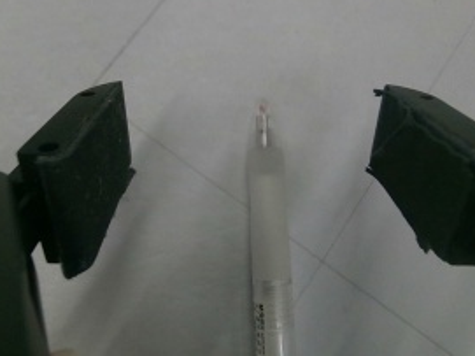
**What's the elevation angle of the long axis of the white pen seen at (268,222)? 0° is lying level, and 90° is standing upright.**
4°

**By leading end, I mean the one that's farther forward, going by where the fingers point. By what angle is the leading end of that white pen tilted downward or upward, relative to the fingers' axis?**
62° upward

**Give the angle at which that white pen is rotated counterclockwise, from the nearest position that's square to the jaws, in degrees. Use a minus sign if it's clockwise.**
2

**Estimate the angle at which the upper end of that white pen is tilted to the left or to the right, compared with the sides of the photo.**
3° to the left

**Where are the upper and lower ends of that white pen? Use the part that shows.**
(261,104) and (276,355)

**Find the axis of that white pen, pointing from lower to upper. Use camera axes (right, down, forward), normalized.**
(-0.04, -0.99, 0.11)

